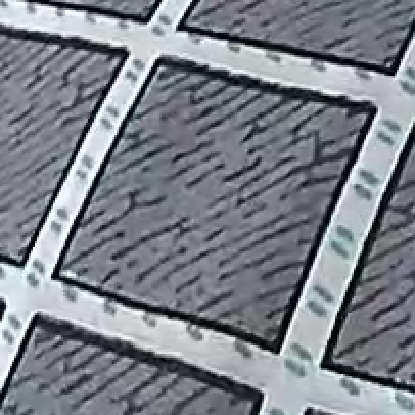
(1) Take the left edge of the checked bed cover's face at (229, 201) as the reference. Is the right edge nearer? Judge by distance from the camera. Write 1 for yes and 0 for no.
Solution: 1
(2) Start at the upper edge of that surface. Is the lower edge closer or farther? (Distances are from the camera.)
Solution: closer
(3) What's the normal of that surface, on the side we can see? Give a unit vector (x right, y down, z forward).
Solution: [-0.39, -0.56, -0.73]
